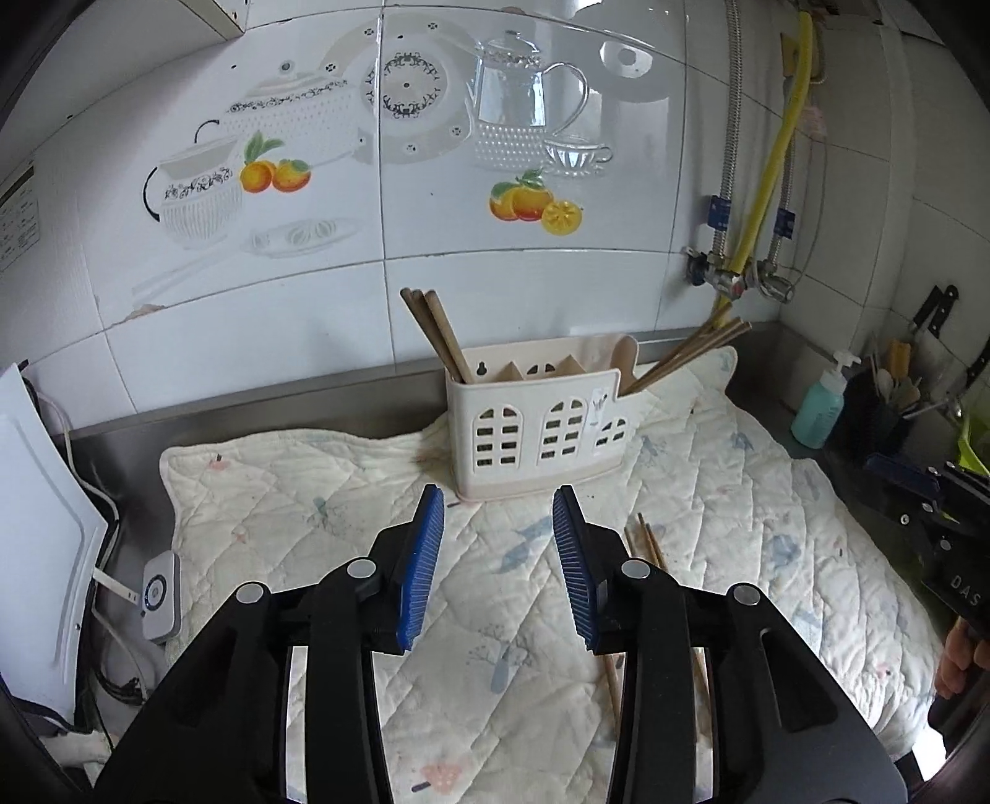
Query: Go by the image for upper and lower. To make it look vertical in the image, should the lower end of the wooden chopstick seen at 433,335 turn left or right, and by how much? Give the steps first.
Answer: Ends: lower 460,384; upper 406,286
Result: Turn it left by 29°
